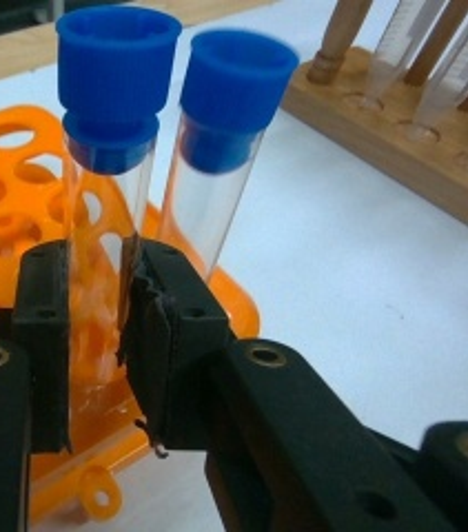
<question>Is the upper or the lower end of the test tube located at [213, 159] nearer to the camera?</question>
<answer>The upper end</answer>
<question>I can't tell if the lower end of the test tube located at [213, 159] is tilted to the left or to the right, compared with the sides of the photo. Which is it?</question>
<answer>To the left</answer>
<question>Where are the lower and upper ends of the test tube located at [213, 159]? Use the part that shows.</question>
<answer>[180, 271] and [250, 32]</answer>
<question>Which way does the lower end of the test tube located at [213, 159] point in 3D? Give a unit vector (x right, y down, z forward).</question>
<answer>x=-0.25, y=0.60, z=0.76</answer>
